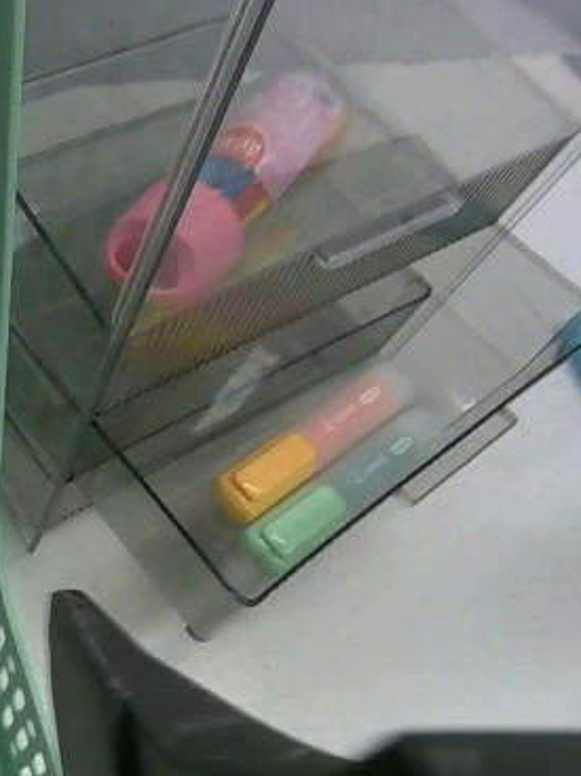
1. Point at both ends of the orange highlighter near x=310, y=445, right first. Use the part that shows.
x=403, y=375 and x=225, y=510
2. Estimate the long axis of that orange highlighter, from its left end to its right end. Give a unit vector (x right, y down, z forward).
(0.57, -0.42, 0.70)
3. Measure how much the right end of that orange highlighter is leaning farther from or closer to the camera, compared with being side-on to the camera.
44° farther from the camera
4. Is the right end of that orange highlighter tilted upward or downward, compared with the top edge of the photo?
upward
